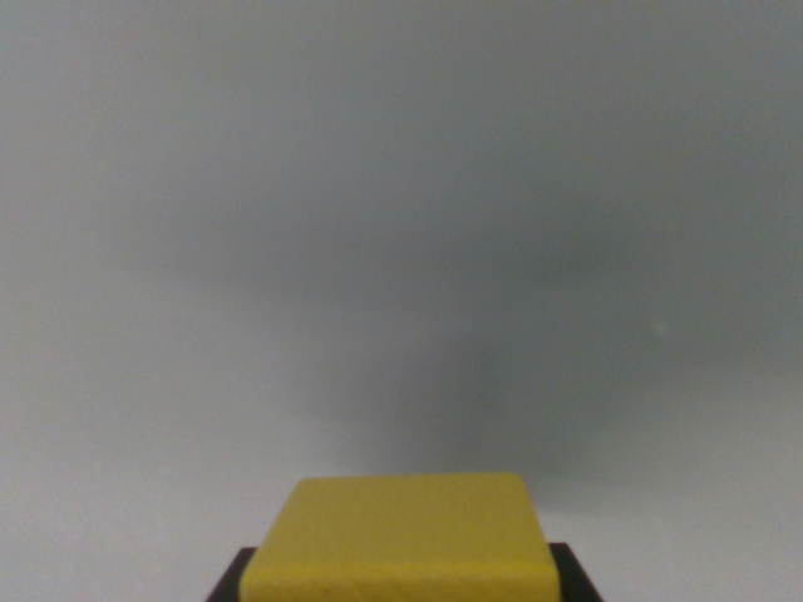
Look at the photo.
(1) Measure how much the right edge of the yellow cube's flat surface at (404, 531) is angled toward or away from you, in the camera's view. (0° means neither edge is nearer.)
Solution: toward by 5 degrees
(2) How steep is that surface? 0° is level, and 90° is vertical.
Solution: 85 degrees
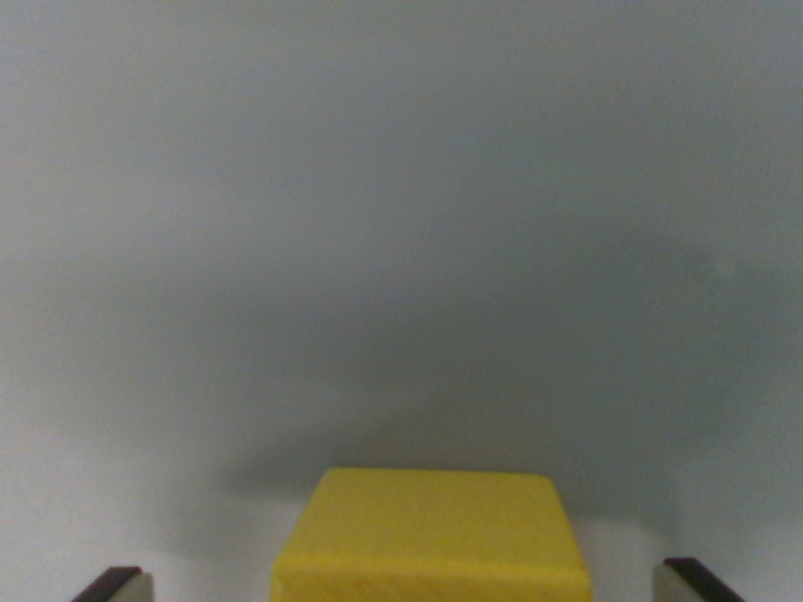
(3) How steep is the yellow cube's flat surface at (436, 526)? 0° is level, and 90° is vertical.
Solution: 90 degrees
